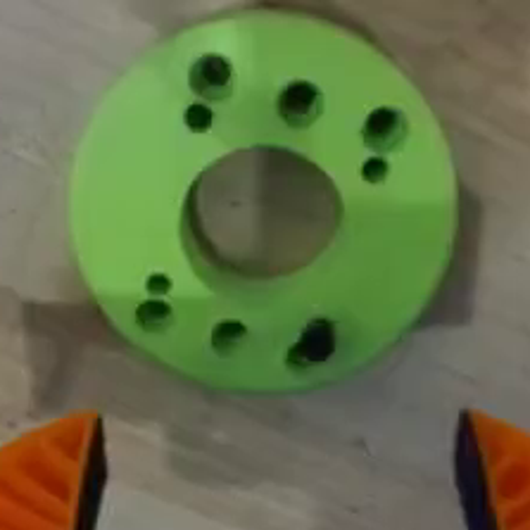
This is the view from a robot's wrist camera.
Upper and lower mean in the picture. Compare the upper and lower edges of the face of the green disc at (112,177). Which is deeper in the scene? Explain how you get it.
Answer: Normal (right, down, forward): x=-0.01, y=0.36, z=-0.93
Result: The lower edge
